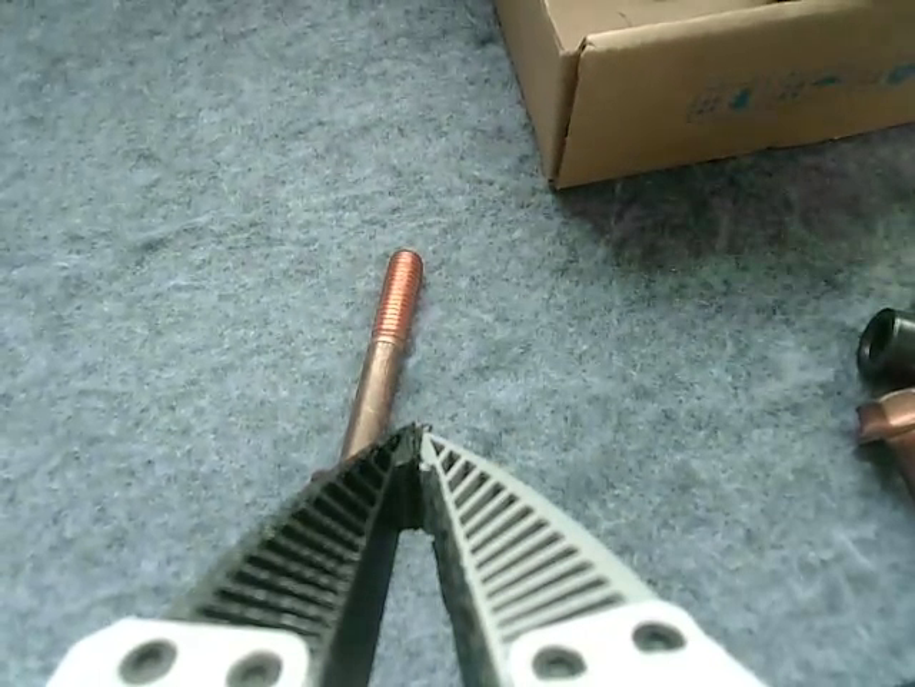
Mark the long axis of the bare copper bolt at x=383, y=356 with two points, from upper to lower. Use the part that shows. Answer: x=410, y=250 and x=357, y=463
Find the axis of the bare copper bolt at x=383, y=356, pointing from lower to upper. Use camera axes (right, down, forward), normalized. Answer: x=0.17, y=-0.88, z=0.44
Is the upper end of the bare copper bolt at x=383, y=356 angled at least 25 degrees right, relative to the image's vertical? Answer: no
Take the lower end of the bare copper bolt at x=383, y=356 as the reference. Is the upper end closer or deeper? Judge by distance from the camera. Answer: deeper
